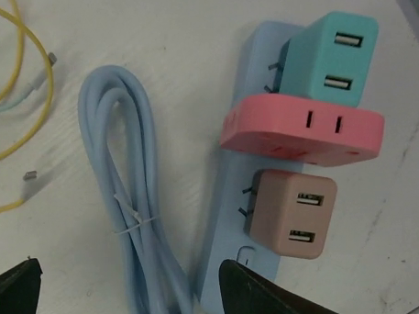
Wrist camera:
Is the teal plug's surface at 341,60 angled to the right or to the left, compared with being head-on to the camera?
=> Right.
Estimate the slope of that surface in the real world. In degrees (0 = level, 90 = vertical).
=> 4 deg.
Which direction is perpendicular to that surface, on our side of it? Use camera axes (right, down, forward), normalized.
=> x=0.15, y=-0.01, z=-0.99
